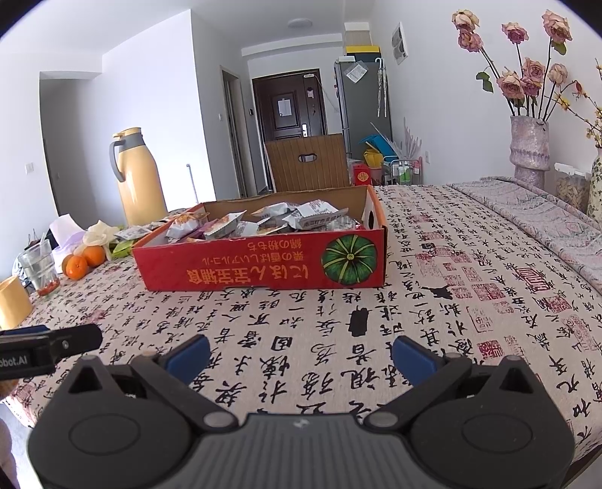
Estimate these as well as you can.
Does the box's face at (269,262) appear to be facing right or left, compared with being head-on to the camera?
left

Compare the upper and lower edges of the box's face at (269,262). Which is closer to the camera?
the upper edge

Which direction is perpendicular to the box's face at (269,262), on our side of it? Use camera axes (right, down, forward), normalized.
[-0.15, 0.44, -0.89]

